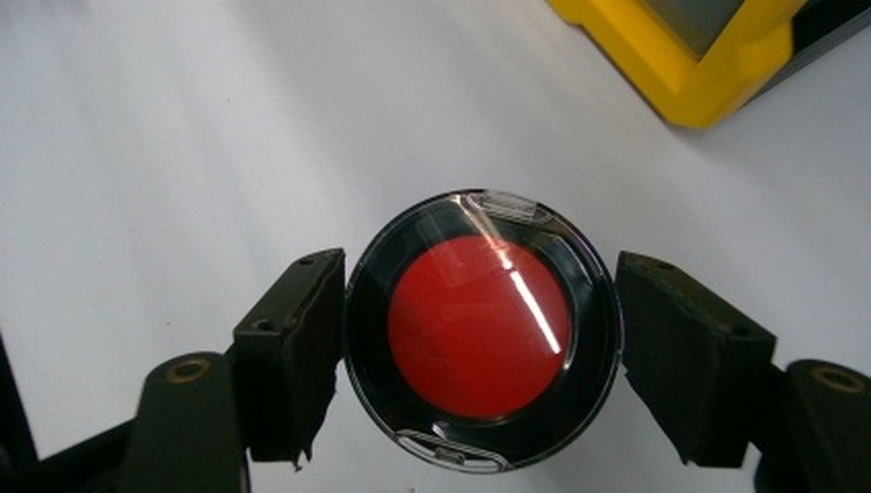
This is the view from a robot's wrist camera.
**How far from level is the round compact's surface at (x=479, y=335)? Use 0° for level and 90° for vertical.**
5°

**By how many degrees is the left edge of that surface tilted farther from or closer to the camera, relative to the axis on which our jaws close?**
3° farther

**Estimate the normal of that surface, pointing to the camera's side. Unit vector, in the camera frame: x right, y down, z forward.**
x=-0.04, y=-0.19, z=-0.98

